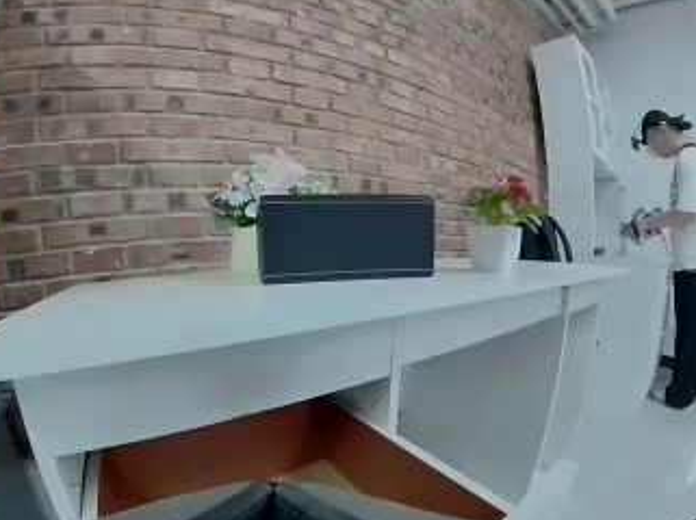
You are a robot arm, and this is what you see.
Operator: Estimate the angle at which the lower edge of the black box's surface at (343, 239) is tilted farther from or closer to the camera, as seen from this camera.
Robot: Farther from the camera by 3°
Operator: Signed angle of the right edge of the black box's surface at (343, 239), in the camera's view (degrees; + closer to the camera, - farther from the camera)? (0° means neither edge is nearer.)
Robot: -16
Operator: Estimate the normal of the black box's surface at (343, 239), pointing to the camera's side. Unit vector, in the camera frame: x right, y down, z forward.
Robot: (0.28, 0.11, -0.95)
